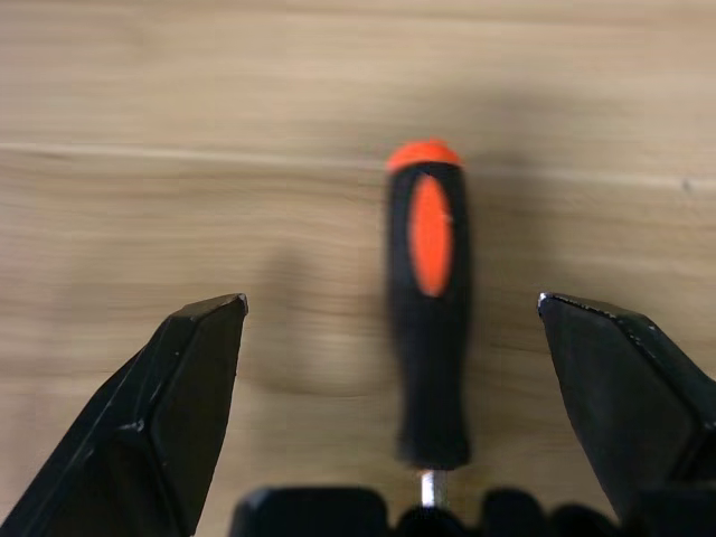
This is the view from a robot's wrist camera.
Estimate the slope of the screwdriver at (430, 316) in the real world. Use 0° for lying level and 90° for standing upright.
9°.
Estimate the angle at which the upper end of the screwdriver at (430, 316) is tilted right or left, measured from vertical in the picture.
Left by 1°.
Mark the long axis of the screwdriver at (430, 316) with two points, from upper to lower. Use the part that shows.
(426, 140) and (434, 507)
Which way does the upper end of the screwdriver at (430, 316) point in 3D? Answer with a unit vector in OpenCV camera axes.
x=0.01, y=-0.98, z=0.22
